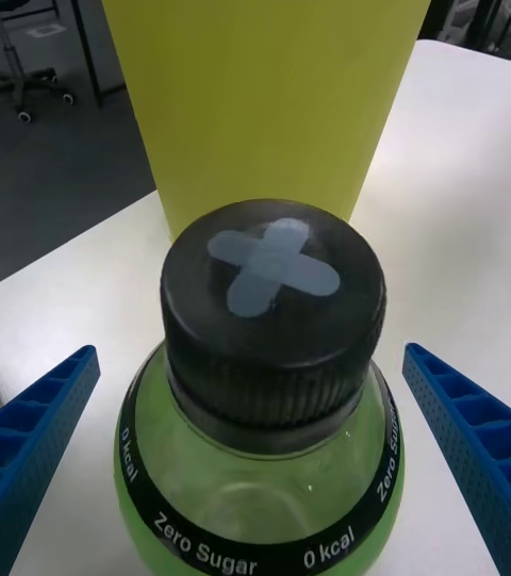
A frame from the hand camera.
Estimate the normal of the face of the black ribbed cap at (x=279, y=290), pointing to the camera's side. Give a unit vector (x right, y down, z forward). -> (0.01, -0.60, -0.80)
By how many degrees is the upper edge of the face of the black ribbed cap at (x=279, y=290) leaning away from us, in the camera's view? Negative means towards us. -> 37
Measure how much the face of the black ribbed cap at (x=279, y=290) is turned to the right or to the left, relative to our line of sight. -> 4 deg right
